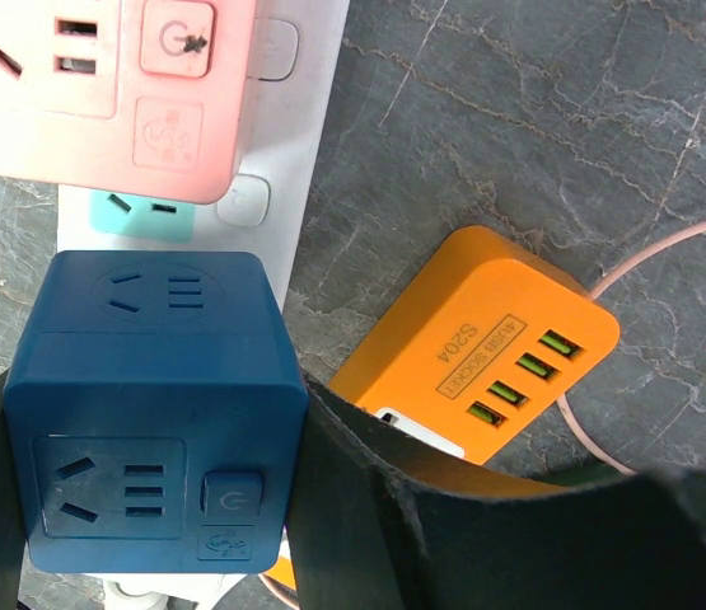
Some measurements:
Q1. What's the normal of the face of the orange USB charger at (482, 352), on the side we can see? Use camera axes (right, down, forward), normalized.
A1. [0.09, 0.41, -0.91]

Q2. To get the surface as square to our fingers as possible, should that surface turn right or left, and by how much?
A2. turn it right by 13 degrees

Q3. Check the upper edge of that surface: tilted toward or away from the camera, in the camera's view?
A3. toward

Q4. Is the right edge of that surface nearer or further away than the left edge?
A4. further away

